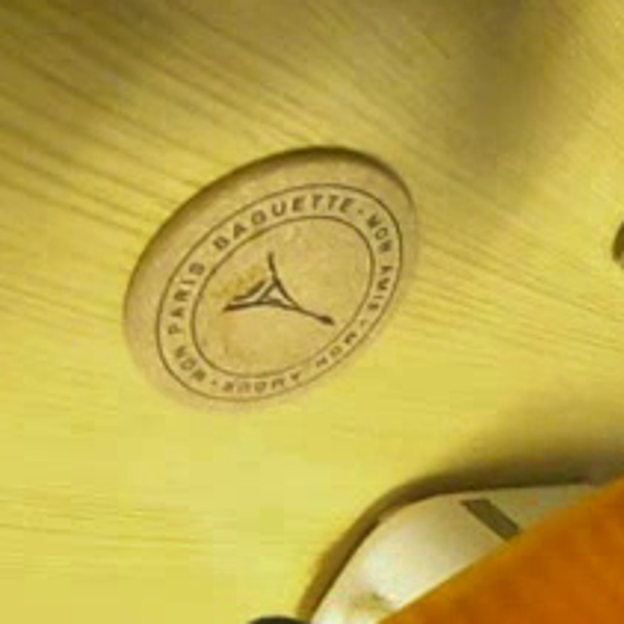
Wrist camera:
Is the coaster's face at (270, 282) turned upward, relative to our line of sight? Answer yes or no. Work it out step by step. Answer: Normal (right, down, forward): [0.56, 0.59, -0.58]
Result: no
